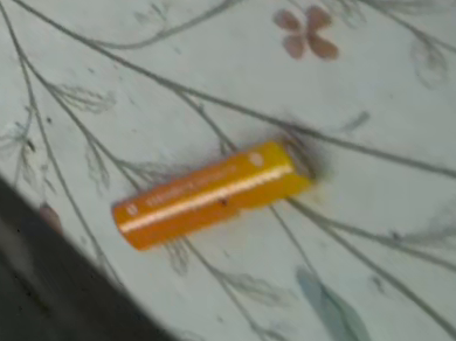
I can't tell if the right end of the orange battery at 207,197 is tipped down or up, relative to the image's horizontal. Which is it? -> up
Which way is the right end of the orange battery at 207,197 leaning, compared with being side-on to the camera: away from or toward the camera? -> toward
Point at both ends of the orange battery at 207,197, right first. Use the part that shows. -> 299,160 and 120,232
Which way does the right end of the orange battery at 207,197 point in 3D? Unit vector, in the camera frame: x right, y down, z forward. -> [0.80, -0.47, -0.37]
